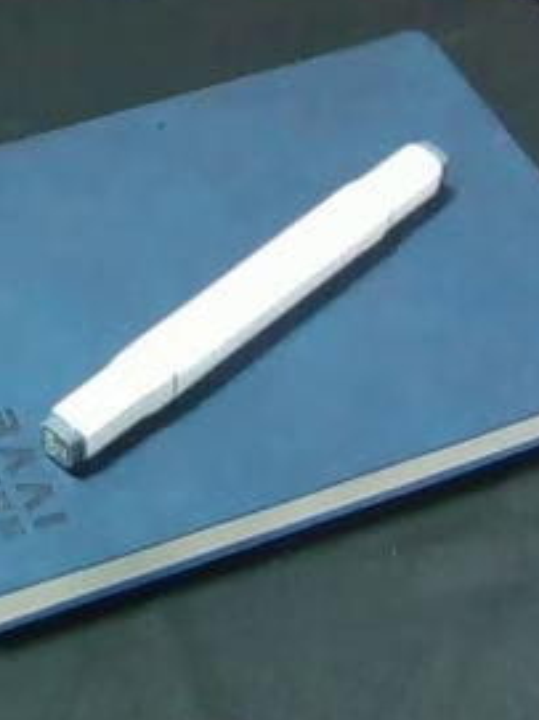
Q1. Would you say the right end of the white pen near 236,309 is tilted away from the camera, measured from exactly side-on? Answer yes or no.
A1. yes

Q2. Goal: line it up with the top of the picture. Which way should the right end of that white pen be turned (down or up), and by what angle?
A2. turn it down by 37 degrees

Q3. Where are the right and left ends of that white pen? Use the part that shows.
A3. 441,153 and 47,452

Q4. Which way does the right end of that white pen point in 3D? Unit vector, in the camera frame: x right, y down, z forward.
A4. x=0.64, y=-0.50, z=0.59

